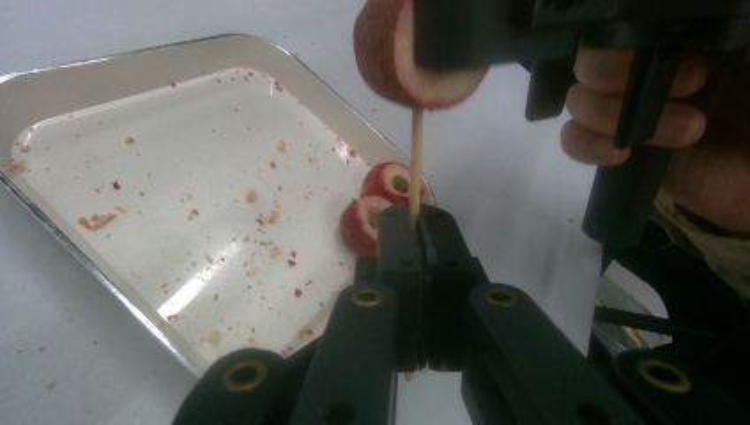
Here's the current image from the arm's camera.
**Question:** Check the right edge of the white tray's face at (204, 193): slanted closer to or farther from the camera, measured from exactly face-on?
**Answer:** Farther from the camera

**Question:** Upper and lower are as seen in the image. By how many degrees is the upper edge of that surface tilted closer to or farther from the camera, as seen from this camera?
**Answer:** 36° farther from the camera

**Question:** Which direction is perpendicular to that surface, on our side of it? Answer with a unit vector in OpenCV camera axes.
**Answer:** [0.46, -0.55, -0.70]

